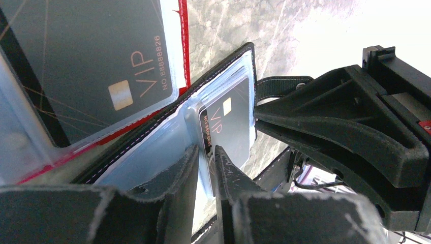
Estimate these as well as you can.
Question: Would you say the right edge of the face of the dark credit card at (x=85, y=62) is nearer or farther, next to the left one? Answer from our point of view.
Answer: Farther.

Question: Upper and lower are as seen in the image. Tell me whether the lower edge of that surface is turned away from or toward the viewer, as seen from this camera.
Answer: Away.

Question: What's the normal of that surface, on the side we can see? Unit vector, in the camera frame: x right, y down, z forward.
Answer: x=0.77, y=0.34, z=-0.54

